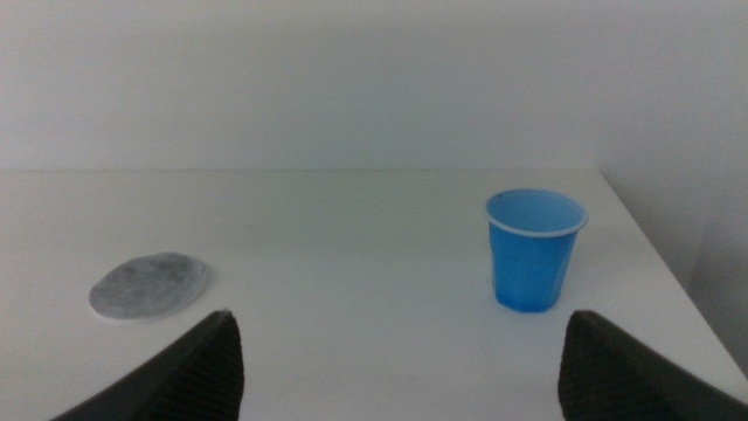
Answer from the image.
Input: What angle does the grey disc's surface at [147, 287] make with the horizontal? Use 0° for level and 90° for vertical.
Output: 1°
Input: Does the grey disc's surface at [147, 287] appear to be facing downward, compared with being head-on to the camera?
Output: No
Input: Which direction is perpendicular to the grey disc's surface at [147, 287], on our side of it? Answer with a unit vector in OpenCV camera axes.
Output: [-0.01, -0.90, -0.44]
